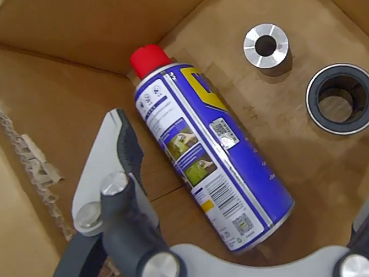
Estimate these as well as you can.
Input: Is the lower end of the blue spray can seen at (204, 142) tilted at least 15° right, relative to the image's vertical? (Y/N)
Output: Y
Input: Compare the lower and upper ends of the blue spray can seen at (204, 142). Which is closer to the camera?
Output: Lower.
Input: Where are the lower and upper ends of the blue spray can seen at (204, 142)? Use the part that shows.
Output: (268, 237) and (142, 47)
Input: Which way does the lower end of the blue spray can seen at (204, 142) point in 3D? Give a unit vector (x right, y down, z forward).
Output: (0.52, 0.82, -0.25)
